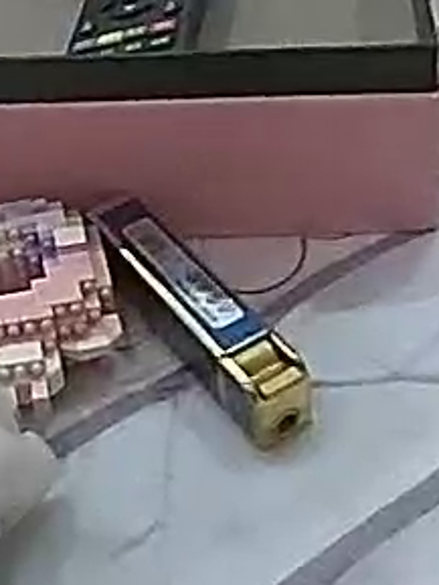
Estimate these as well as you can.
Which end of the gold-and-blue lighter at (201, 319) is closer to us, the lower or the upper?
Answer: The lower end.
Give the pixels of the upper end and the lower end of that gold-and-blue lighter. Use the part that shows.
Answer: (100, 207) and (302, 429)
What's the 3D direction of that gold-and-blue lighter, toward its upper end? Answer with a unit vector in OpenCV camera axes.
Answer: x=-0.56, y=-0.60, z=0.57
